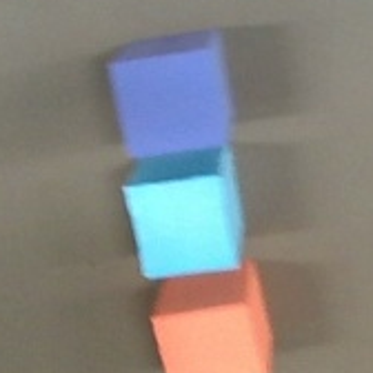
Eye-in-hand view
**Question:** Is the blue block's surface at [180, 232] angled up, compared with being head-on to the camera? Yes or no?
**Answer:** no

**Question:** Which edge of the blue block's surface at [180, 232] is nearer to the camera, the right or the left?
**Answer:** right

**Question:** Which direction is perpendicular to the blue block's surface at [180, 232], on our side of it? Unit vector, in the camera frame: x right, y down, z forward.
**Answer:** x=-0.17, y=0.44, z=-0.88

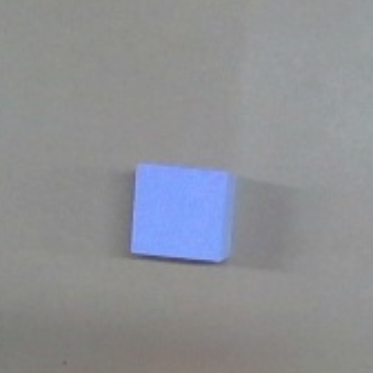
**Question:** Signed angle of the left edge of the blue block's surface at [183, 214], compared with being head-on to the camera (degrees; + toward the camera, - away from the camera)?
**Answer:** -13

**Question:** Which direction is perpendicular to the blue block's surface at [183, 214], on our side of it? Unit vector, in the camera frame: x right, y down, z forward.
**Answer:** x=-0.22, y=0.03, z=-0.98

